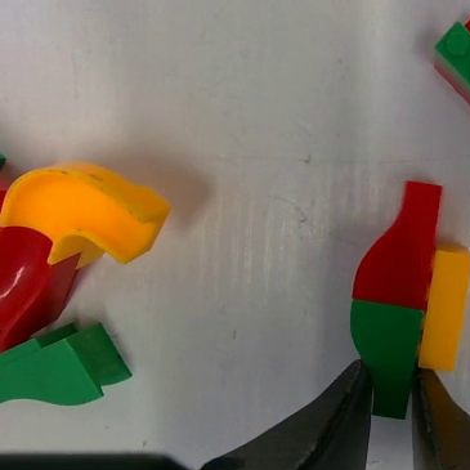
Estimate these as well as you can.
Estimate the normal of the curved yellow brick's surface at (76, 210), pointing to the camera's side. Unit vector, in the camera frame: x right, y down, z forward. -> [-0.54, 0.27, -0.79]
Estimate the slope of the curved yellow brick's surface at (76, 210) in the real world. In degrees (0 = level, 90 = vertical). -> 17 deg
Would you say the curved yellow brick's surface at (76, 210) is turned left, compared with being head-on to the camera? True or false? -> true
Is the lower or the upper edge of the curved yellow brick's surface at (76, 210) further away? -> lower
